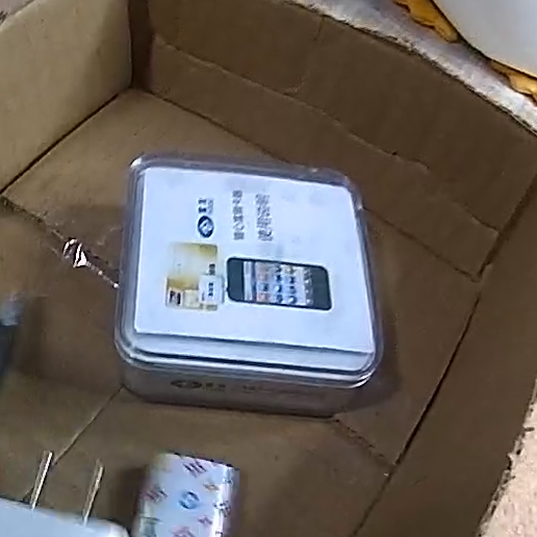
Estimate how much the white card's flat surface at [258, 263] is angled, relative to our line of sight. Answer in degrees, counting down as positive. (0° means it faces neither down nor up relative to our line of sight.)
-35

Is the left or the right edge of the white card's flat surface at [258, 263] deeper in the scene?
right

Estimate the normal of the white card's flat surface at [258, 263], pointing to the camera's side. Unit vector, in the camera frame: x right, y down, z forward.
[0.17, -0.56, -0.81]

